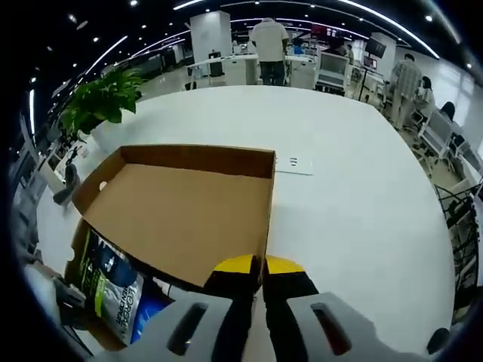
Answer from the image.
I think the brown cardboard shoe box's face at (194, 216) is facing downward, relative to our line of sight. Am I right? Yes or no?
no
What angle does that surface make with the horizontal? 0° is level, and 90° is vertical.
4°
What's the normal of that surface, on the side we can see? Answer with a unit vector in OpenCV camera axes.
(-0.06, -0.70, -0.71)
